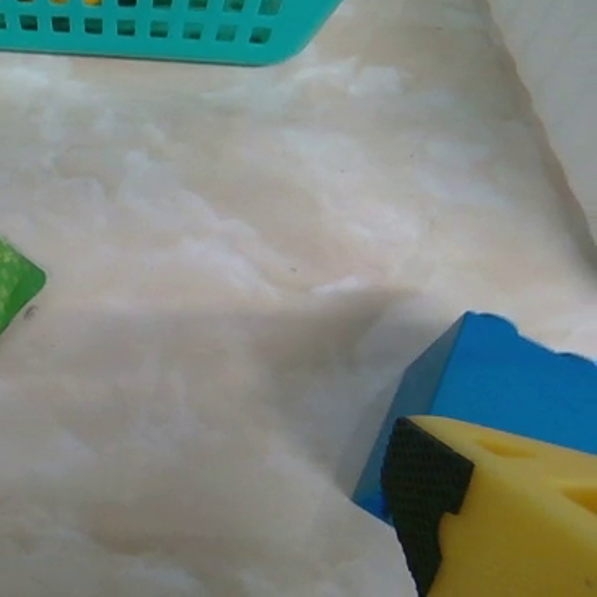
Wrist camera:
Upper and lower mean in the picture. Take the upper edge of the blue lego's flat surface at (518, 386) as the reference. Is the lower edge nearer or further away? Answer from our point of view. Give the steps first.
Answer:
Normal (right, down, forward): x=0.21, y=-0.52, z=-0.83
Result: nearer
